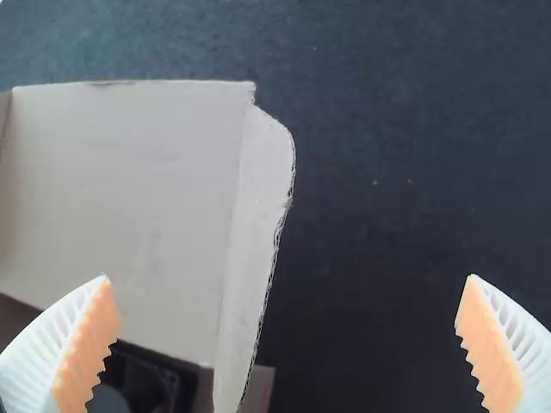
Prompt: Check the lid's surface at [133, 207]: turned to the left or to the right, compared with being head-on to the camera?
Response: to the left

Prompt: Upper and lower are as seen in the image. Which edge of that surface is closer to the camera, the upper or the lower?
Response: the lower edge

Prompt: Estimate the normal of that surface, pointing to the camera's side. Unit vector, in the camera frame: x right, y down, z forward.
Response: x=-0.22, y=-0.13, z=-0.97

